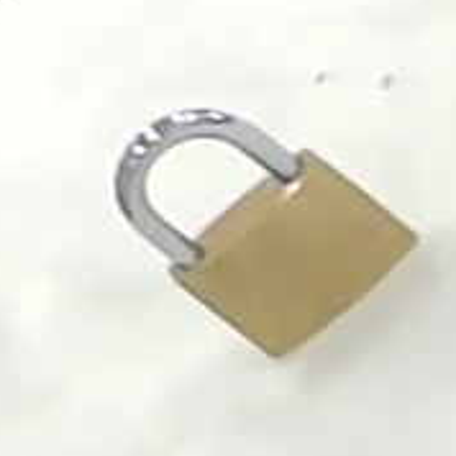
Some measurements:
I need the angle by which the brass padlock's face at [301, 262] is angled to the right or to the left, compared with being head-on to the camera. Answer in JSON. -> {"direction": "right", "degrees": 15}
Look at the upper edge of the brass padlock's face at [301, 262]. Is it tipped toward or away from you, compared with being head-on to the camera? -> Toward.
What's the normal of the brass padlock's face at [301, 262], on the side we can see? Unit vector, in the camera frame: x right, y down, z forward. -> x=0.21, y=0.34, z=-0.92
